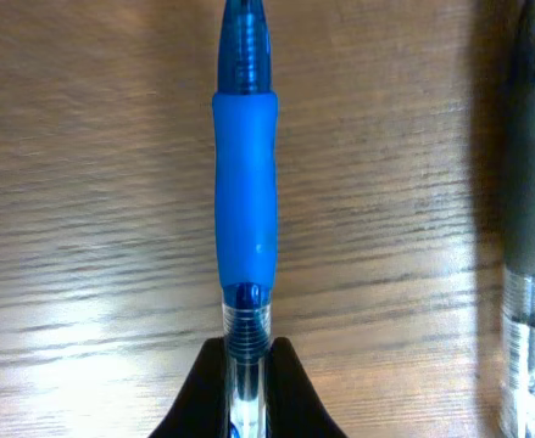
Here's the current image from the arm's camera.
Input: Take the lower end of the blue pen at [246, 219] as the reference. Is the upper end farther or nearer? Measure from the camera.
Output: nearer
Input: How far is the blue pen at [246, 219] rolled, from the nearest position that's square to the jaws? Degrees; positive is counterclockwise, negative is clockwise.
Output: 1
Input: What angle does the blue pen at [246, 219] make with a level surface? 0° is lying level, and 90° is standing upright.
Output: 10°
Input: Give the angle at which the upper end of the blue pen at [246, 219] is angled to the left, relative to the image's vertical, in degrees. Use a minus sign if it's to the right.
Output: 0
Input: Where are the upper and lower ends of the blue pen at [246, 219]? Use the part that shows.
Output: [244, 0] and [247, 437]
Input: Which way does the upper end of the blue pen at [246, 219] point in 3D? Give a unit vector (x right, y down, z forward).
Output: (0.01, -0.97, -0.24)
